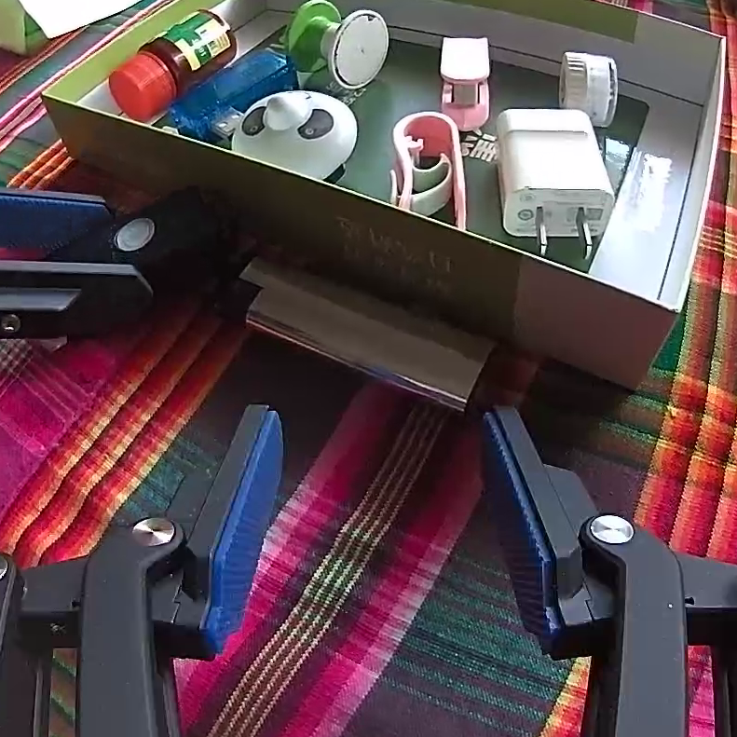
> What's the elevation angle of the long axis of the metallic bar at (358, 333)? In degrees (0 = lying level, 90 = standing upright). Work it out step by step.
Ends: right (480, 380); left (236, 284)
Axis, left to right (right, down, forward): [0.88, 0.36, -0.30]
Up: [-0.10, -0.51, -0.86]
Result: 1 deg
